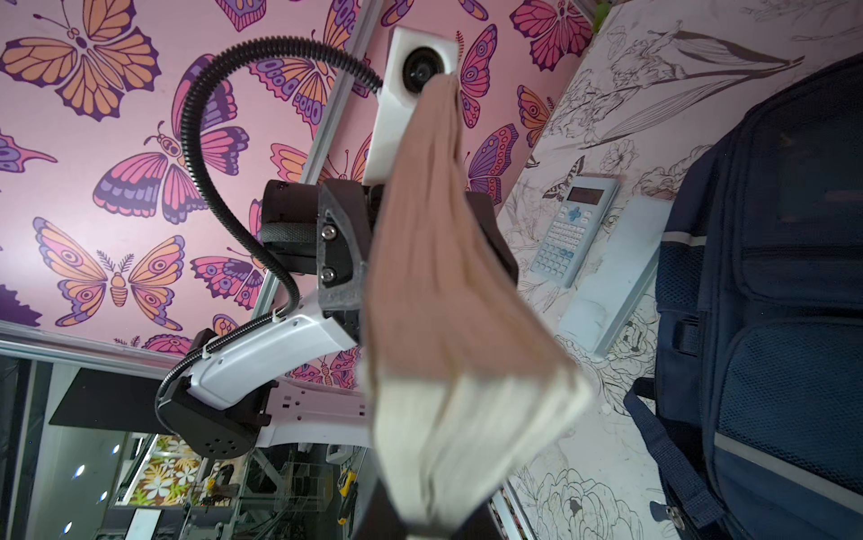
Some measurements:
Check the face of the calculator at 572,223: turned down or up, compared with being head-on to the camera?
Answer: Up.
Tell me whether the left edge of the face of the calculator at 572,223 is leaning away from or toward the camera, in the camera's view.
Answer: Away.
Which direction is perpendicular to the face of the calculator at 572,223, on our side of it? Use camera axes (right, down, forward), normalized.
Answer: [-0.83, -0.32, -0.46]
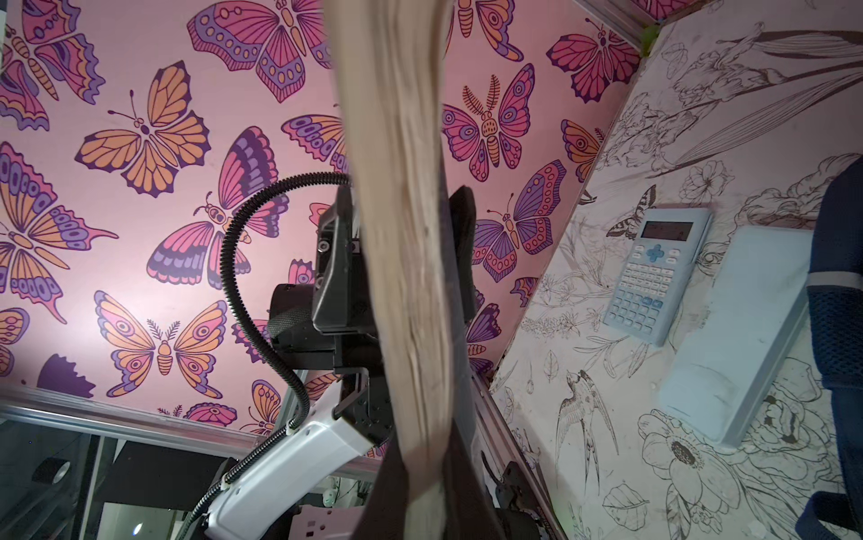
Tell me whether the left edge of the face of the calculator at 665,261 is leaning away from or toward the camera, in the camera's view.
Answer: Away.
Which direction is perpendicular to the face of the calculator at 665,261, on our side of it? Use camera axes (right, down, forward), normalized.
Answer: [-0.89, -0.32, -0.33]
